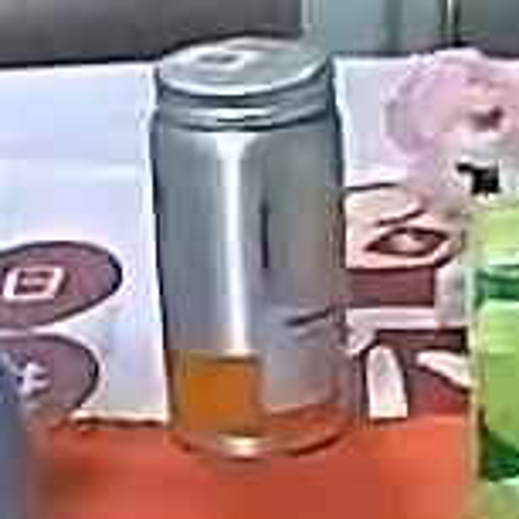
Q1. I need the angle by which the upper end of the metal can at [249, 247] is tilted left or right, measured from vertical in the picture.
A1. left by 5 degrees

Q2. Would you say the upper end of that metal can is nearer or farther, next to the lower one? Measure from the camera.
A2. nearer

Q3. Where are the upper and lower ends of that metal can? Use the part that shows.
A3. [230, 39] and [268, 456]

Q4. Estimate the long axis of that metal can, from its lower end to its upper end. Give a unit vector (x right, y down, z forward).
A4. [-0.09, -0.94, -0.34]

